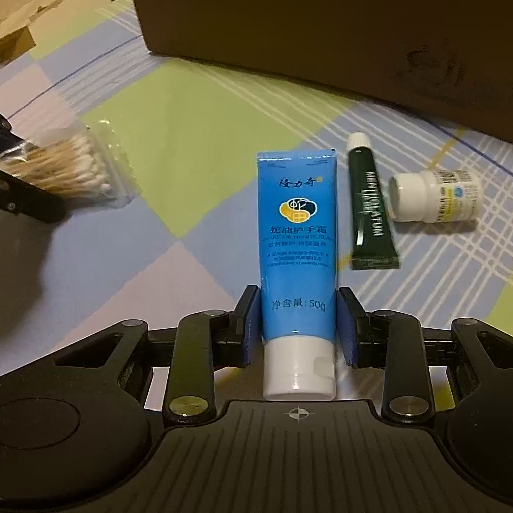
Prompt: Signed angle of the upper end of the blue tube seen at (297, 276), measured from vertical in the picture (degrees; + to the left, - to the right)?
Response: 1

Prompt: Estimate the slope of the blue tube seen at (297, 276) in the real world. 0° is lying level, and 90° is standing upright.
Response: 3 degrees

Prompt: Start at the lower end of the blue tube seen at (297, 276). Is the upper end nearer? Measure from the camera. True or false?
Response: false

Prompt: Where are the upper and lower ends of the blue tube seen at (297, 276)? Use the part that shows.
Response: (295, 151) and (298, 400)

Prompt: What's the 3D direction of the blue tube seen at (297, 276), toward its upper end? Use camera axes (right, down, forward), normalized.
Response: x=0.04, y=-0.91, z=0.42

